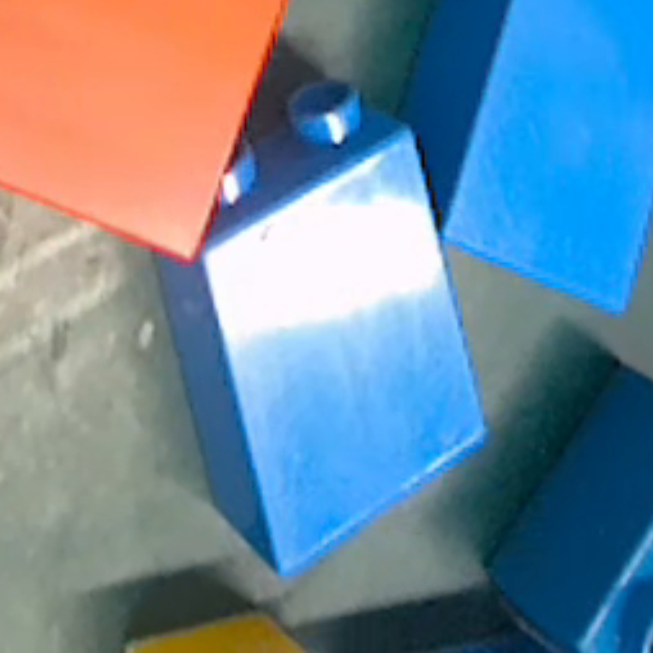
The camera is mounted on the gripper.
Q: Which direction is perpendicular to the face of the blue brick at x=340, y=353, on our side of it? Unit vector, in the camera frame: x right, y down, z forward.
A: (0.50, 0.35, -0.79)
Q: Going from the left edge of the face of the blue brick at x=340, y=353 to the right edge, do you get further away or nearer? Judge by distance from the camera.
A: Further away.
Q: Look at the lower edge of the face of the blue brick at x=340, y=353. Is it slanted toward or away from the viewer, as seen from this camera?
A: Away.
